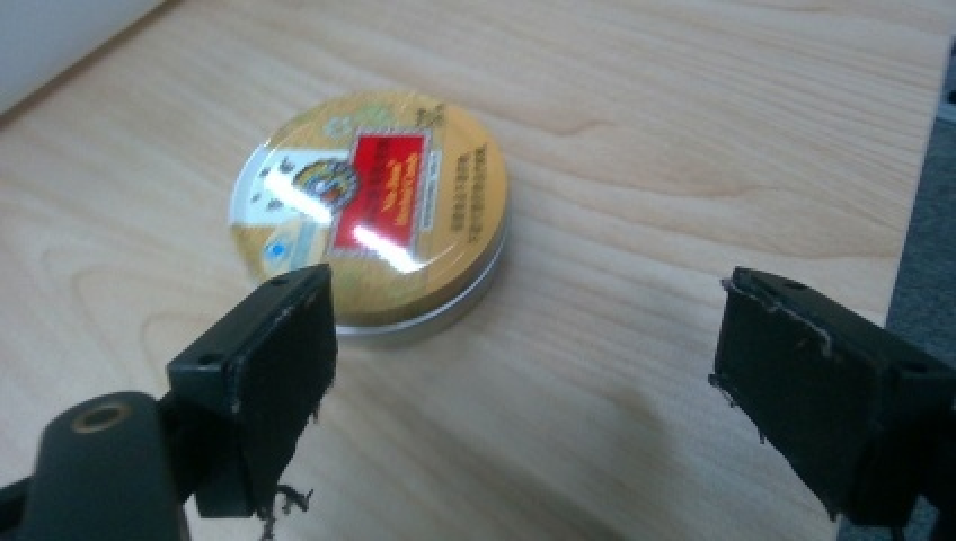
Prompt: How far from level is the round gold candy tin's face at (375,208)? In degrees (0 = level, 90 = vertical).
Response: 1°

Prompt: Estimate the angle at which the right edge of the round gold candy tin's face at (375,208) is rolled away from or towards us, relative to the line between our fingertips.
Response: towards us by 3°

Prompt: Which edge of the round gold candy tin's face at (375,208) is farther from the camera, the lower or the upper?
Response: the upper edge

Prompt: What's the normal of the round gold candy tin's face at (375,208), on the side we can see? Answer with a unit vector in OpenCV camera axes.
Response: x=-0.04, y=-0.48, z=-0.88

